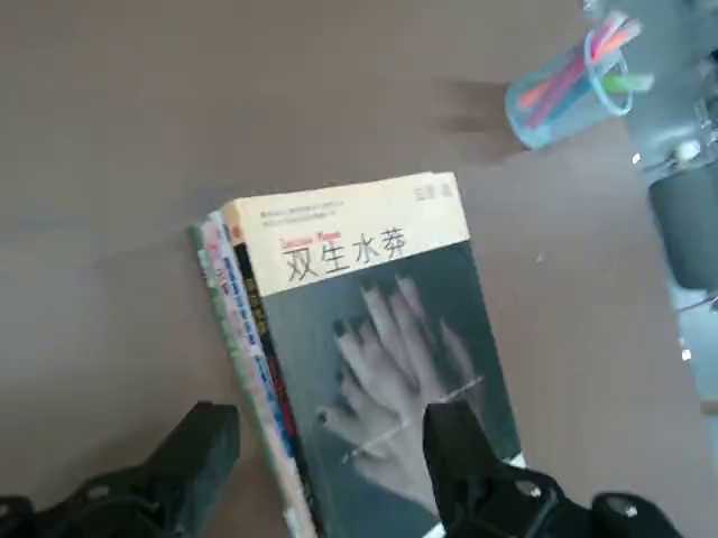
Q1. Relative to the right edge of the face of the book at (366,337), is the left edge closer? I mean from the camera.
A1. yep

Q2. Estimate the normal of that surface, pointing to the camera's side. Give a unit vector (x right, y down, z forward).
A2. [0.58, -0.17, -0.80]

